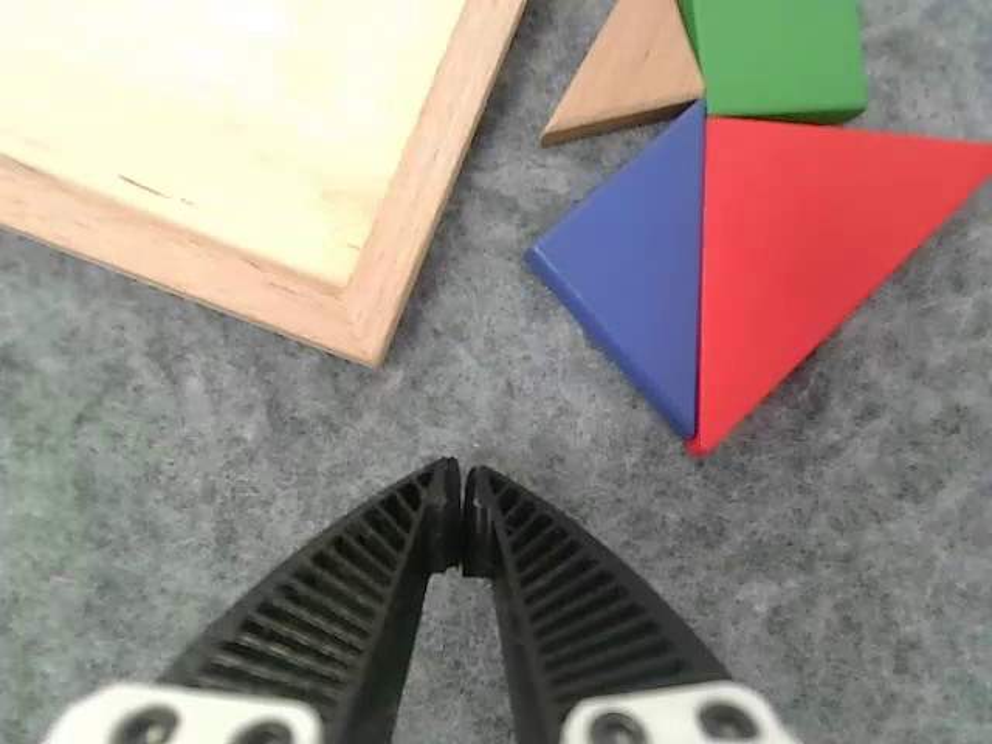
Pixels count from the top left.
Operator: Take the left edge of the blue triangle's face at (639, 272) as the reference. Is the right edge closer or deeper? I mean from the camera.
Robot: Deeper.
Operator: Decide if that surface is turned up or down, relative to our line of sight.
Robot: Up.
